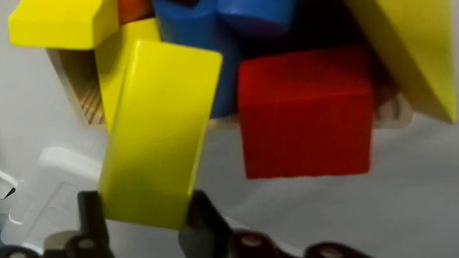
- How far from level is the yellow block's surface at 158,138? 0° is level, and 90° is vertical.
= 47 degrees.
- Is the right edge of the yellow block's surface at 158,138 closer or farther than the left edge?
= Farther.
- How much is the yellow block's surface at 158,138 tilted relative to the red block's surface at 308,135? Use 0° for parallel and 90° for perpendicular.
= 29 degrees.
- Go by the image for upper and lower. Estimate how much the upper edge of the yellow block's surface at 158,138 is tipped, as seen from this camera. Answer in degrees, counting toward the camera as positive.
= 6
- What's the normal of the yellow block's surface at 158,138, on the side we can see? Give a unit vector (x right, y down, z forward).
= x=0.29, y=0.09, z=-0.95
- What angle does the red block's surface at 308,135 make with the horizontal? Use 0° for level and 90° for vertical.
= 19 degrees.
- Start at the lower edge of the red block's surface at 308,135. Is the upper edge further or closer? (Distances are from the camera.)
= Closer.
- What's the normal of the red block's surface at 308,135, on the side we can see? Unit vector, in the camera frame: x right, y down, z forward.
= x=-0.01, y=0.49, z=-0.87
